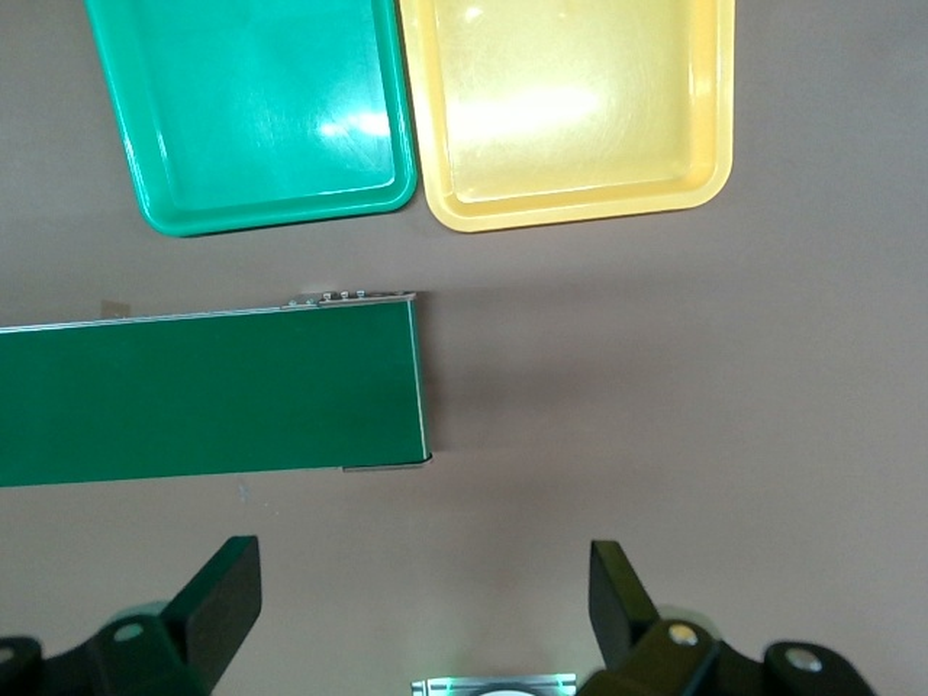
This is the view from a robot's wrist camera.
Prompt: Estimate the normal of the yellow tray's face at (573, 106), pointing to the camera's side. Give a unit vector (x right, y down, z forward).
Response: [-0.03, 0.28, -0.96]

